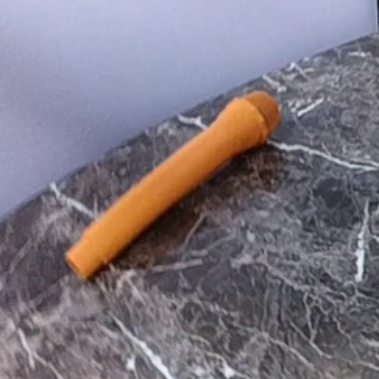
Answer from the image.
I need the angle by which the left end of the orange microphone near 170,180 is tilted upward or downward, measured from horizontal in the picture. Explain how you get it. Ends: left 71,267; right 276,102
Result: Downward by 39 degrees.
